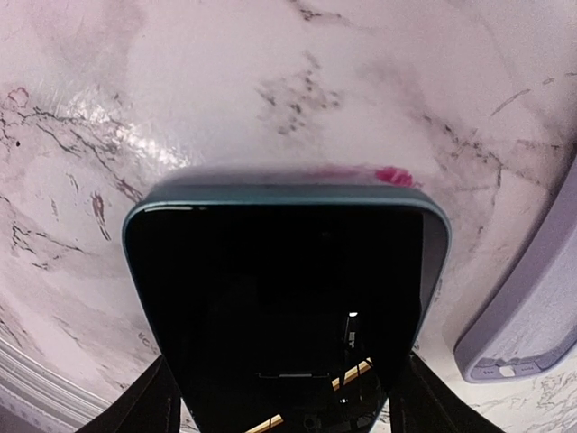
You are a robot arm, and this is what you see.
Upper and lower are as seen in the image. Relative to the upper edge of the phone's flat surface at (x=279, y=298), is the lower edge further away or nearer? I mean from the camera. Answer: Further away
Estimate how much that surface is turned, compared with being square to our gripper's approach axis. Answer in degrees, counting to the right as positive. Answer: 0
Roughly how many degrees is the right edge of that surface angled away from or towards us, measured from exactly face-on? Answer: 0 degrees
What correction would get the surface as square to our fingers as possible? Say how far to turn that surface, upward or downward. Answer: Turn it downward by 1 degree
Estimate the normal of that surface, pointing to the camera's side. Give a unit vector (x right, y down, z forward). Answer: [0.03, 0.43, -0.90]
